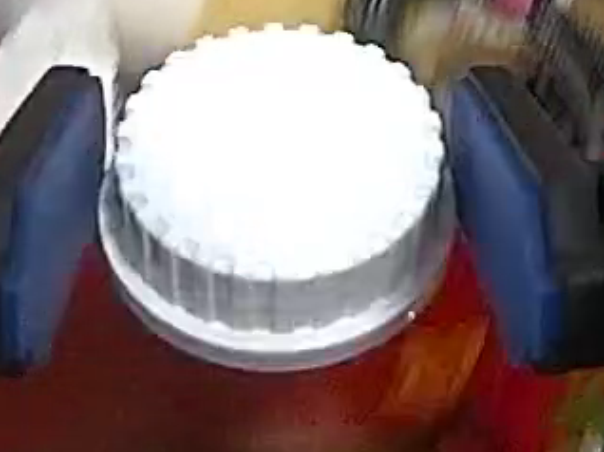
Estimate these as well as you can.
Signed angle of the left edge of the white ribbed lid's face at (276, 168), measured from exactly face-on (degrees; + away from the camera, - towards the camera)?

5

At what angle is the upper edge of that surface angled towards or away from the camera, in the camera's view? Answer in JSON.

{"direction": "away", "degrees": 38}

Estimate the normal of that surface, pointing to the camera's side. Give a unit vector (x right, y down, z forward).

x=-0.05, y=-0.58, z=-0.81

